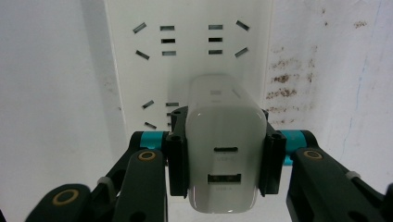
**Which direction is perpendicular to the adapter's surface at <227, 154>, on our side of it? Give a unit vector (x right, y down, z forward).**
x=0.02, y=0.33, z=-0.94

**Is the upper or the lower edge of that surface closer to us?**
The upper edge

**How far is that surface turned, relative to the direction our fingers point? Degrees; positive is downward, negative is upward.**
1

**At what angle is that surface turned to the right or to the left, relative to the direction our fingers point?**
1 degree to the right

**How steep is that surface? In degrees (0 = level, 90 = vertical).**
1 degree

